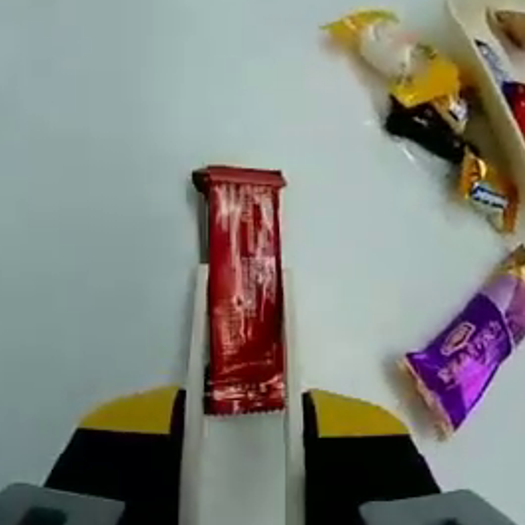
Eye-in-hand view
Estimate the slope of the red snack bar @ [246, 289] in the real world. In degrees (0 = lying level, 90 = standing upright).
3 degrees
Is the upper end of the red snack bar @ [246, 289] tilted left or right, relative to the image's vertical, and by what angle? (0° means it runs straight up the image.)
2 degrees left
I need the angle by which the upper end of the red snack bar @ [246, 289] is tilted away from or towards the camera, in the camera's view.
8 degrees away
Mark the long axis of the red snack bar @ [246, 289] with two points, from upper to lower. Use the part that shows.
[241, 166] and [250, 412]
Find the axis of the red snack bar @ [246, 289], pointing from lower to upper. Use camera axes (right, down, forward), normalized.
[-0.05, -0.98, 0.19]
